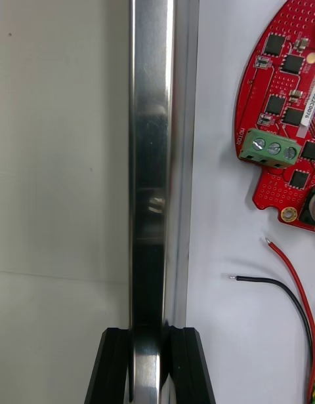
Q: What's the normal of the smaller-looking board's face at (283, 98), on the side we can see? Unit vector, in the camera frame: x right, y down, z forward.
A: [-0.09, 0.20, -0.98]
